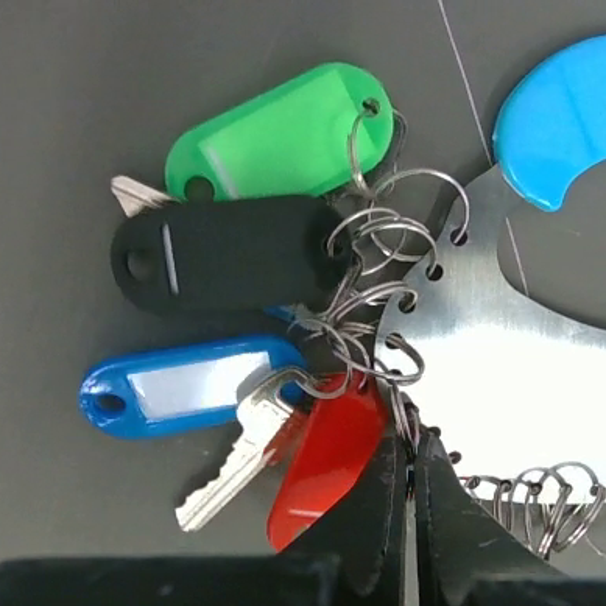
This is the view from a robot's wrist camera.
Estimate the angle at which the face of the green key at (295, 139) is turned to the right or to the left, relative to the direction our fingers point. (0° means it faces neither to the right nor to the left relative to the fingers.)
15° to the right
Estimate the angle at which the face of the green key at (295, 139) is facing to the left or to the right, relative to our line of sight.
2° to the right
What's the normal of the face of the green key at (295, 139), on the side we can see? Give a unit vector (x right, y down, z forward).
(0.05, 0.21, -0.98)
